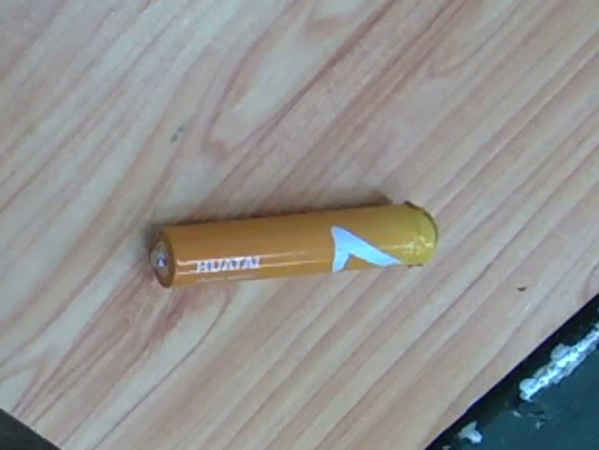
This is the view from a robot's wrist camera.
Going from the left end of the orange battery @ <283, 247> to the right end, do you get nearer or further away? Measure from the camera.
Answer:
Further away.
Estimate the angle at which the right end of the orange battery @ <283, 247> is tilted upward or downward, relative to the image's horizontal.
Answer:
6° up.
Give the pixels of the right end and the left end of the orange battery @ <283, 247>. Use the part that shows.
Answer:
<436, 231> and <151, 261>
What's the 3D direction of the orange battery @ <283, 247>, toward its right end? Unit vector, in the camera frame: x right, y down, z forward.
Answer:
[0.89, -0.10, 0.45]
